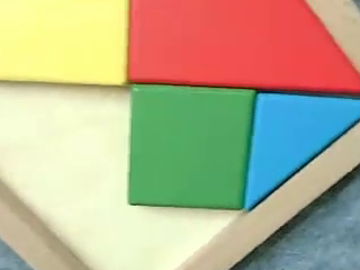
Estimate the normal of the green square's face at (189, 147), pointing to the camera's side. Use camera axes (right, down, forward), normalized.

(-0.11, 0.13, -0.99)

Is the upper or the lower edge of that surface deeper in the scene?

The lower edge.

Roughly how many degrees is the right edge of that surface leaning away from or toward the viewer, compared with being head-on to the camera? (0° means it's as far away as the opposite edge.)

Toward the viewer by 5°.

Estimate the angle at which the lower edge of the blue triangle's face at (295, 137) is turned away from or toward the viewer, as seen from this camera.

Away from the viewer by 6°.

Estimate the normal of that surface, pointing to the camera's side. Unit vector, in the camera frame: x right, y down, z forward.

(-0.11, 0.10, -0.99)

